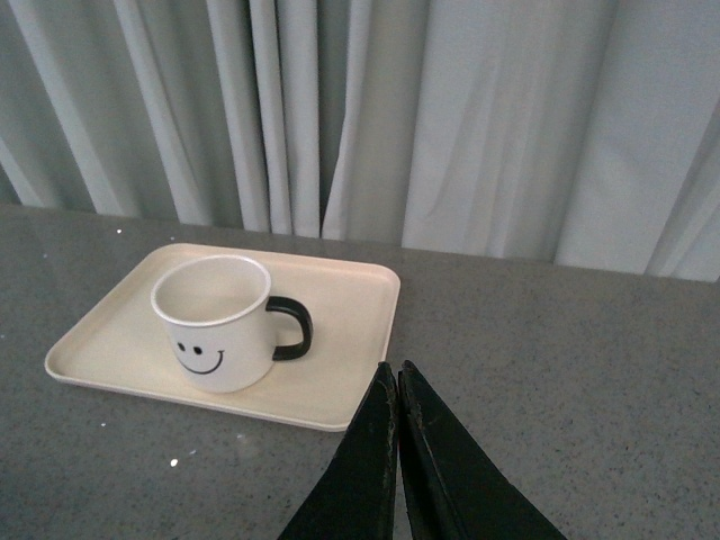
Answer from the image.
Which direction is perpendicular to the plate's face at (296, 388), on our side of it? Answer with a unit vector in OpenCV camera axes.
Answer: x=0.00, y=-0.83, z=-0.56
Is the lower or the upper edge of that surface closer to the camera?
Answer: lower
